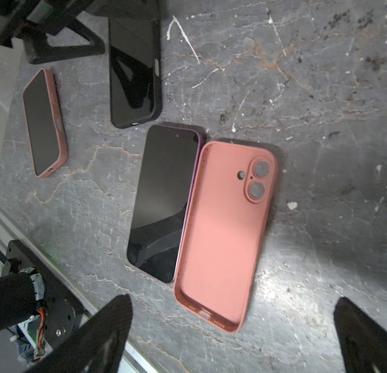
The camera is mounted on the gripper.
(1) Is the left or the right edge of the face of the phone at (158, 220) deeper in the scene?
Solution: The left edge.
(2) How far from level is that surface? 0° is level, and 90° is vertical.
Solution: 1°.
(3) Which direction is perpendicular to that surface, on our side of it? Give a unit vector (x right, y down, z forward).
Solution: (-0.56, -0.05, -0.83)
